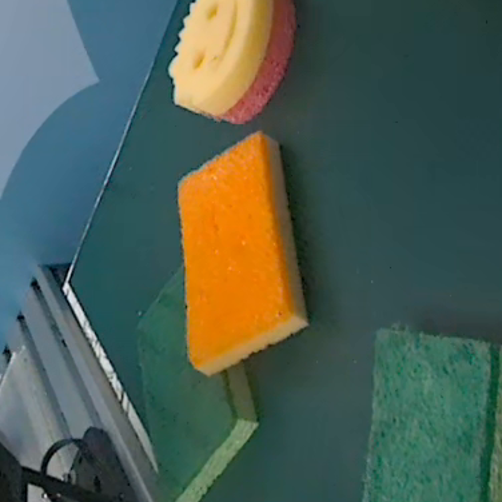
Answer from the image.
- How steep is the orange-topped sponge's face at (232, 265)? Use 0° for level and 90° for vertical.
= 12°
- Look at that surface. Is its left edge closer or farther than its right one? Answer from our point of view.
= farther
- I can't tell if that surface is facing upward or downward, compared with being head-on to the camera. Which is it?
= up
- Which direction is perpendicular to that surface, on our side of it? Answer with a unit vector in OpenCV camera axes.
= [-0.67, -0.29, -0.68]
